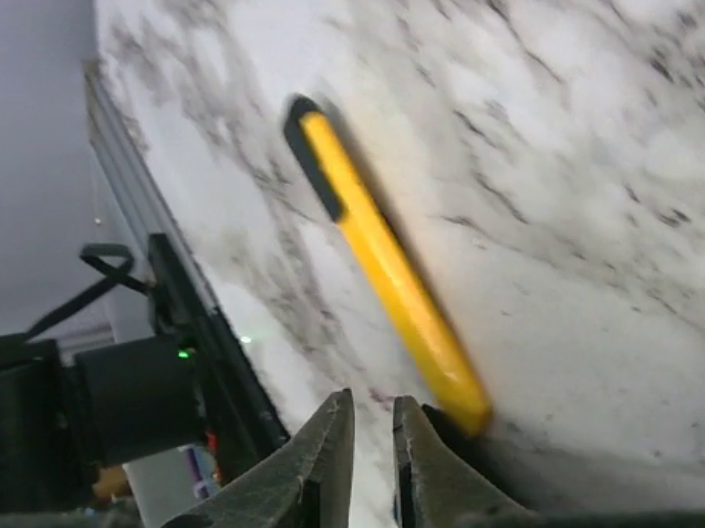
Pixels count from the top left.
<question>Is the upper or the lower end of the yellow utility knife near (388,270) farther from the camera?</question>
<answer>upper</answer>
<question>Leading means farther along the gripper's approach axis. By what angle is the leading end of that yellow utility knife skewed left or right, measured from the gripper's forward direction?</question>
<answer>left by 30°</answer>
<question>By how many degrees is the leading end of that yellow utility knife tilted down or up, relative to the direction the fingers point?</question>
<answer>up by 25°</answer>
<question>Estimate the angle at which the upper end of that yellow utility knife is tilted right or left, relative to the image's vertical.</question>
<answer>left by 30°</answer>
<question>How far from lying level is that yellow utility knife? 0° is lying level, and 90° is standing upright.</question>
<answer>5°</answer>
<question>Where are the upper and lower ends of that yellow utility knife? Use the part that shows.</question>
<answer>(290,100) and (481,431)</answer>
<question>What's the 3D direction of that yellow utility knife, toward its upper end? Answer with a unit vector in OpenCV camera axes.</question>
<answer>x=-0.46, y=-0.81, z=0.36</answer>
